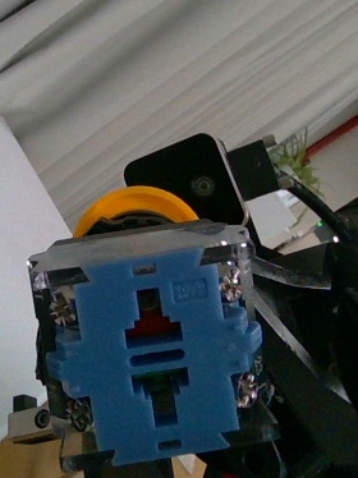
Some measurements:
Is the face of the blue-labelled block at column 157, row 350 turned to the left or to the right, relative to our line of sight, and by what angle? to the right by 8°
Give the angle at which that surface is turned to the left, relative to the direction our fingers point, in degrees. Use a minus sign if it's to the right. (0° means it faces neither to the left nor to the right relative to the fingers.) -2
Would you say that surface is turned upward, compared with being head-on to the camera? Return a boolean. false
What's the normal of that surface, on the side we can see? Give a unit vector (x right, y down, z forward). x=0.17, y=0.23, z=-0.96
